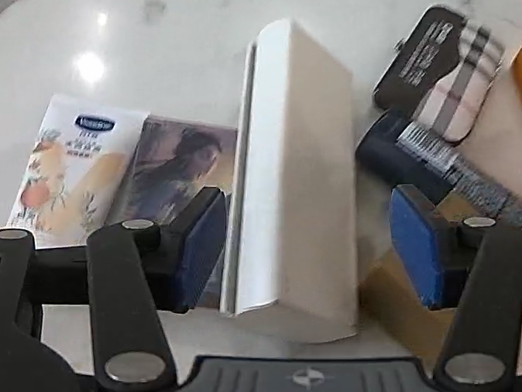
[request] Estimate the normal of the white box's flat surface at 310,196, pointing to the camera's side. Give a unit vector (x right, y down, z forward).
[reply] (0.72, -0.28, -0.63)
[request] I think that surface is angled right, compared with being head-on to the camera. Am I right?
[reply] Yes
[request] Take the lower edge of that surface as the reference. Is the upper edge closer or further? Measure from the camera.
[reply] Further
